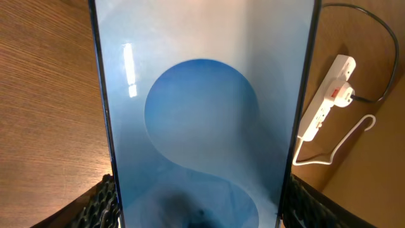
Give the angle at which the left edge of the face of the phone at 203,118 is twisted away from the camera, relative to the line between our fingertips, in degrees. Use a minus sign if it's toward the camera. -3
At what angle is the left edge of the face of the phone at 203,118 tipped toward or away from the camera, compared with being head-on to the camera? 4 degrees toward
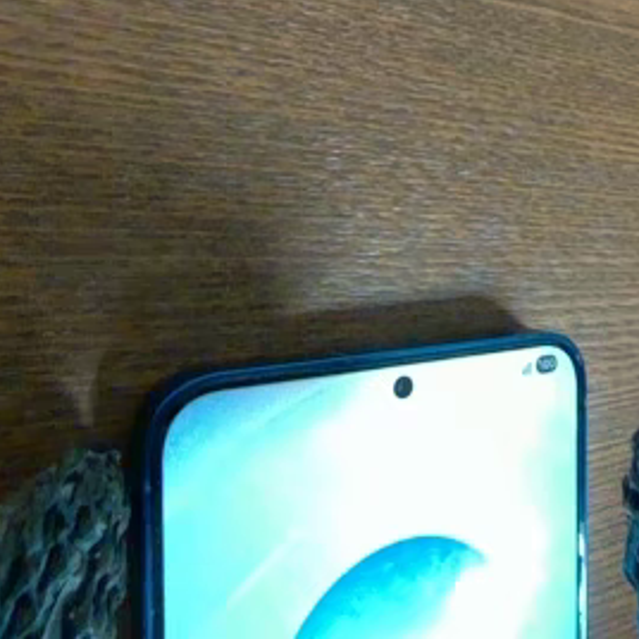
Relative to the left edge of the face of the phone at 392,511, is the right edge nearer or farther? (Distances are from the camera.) farther
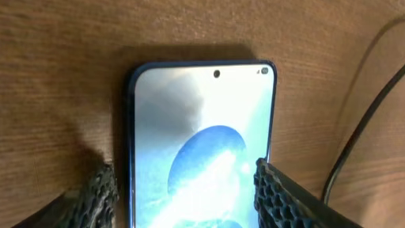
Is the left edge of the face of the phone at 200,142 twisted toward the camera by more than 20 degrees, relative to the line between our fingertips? yep
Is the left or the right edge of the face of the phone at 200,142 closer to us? left
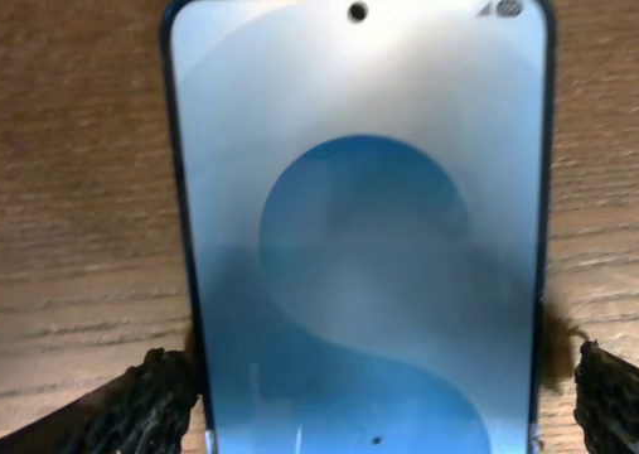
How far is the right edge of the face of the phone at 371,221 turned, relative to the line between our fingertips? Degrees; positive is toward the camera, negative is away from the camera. -2
